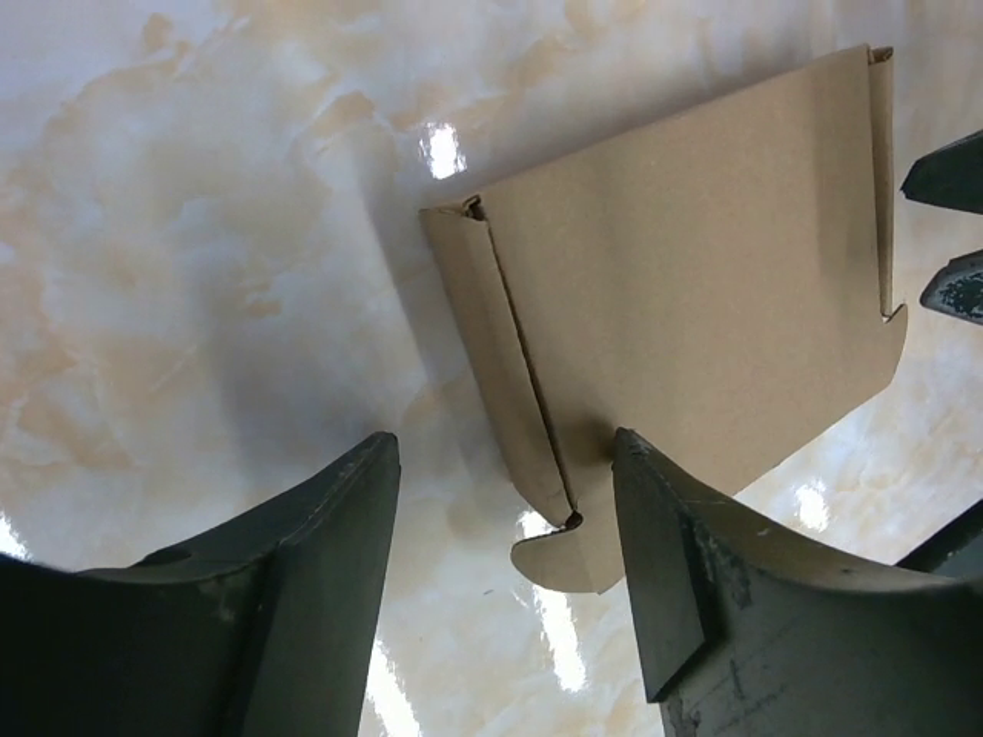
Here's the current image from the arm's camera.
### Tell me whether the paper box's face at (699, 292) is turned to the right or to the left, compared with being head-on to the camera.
right

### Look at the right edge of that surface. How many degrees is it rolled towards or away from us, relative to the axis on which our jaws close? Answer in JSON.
{"direction": "away", "degrees": 28}

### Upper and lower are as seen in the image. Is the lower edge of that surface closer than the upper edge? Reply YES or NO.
NO

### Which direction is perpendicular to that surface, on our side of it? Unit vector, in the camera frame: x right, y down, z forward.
[0.45, 0.22, -0.87]

